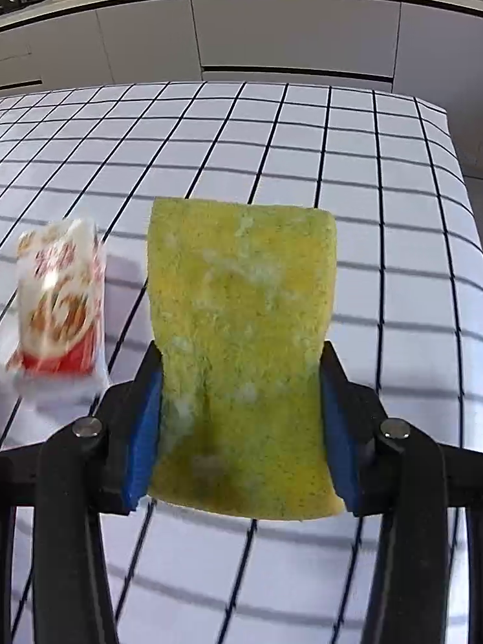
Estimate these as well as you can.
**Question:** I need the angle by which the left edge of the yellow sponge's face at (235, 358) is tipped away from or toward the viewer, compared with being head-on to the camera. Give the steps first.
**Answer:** Normal (right, down, forward): [-0.11, -0.24, -0.96]
Result: Away by 7 degrees.

